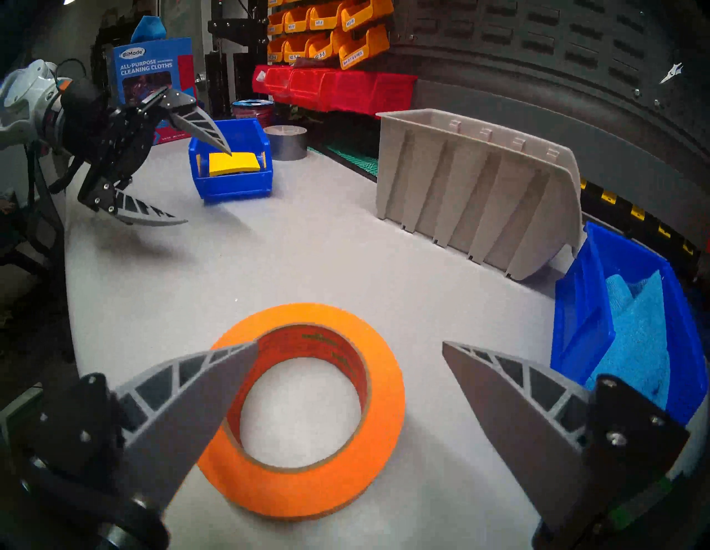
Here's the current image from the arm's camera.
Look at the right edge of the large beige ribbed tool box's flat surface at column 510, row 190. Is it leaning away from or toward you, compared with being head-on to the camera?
Toward.

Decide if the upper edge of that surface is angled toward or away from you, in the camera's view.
Toward.

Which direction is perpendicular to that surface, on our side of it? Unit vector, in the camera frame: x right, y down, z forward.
(-0.62, 0.51, -0.60)

